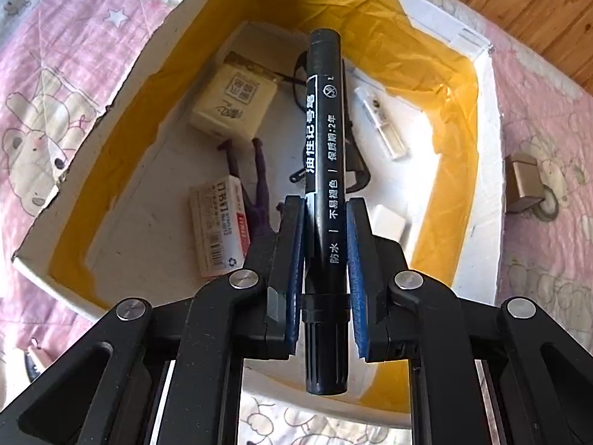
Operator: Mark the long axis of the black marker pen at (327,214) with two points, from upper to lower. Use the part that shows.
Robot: (328,29) and (324,396)
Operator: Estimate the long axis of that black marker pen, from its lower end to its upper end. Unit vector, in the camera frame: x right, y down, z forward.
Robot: (0.03, -0.99, 0.12)
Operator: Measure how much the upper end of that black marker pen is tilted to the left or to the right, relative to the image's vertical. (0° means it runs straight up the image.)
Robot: To the right by 1 deg.
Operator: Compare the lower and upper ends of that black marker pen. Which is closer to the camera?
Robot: The lower end.
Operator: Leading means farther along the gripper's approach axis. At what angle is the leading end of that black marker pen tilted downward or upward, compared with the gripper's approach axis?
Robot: Upward by 49 deg.
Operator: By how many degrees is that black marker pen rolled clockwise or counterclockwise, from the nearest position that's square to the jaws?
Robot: Clockwise by 1 deg.
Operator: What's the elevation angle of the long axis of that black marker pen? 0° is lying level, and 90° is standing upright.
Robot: 8 deg.
